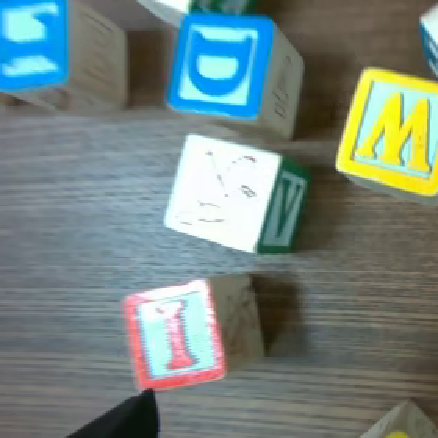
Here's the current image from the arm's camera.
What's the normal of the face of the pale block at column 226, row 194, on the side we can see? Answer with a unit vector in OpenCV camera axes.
(-0.46, -0.02, -0.89)
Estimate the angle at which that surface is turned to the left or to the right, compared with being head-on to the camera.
left by 27 degrees
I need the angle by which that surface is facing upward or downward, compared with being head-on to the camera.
up by 4 degrees
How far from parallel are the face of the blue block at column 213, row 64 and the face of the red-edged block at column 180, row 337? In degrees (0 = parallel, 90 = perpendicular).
1 degree
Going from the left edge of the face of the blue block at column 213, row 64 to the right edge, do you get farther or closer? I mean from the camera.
closer
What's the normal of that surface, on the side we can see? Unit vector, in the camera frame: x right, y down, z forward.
(-0.42, -0.04, -0.90)
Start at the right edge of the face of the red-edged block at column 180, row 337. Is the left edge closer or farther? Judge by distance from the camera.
farther
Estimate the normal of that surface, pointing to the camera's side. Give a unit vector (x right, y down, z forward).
(-0.44, -0.06, -0.90)
